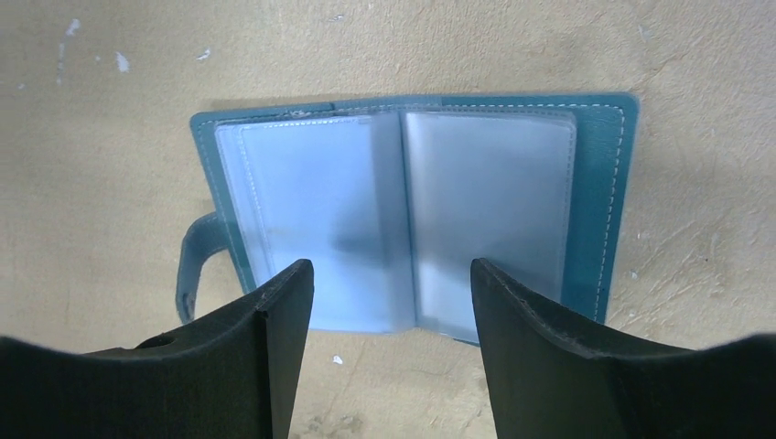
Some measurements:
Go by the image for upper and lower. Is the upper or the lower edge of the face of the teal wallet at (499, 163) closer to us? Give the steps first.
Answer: Normal (right, down, forward): (-0.12, 0.38, -0.92)
Result: upper
